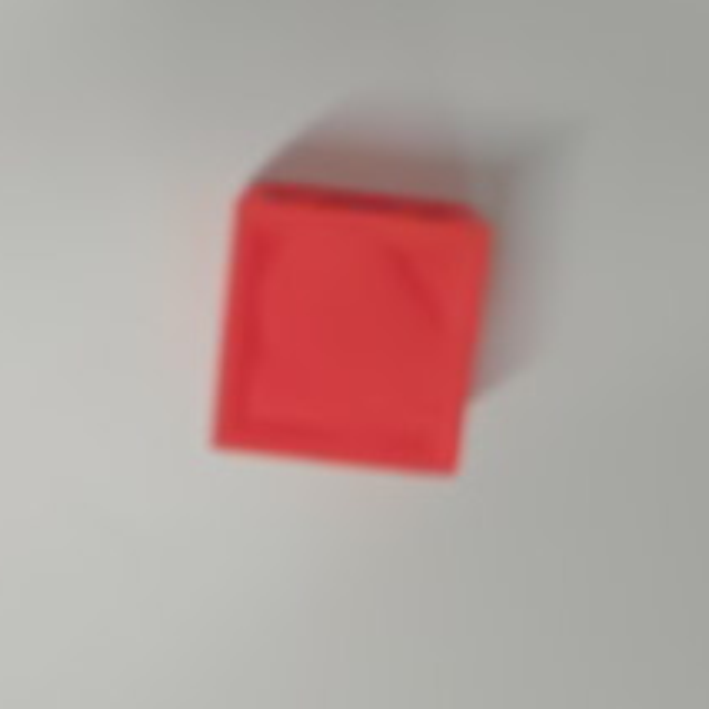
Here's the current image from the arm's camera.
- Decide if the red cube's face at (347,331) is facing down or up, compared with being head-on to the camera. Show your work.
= Normal (right, down, forward): x=0.02, y=0.16, z=-0.99
Result: Down.
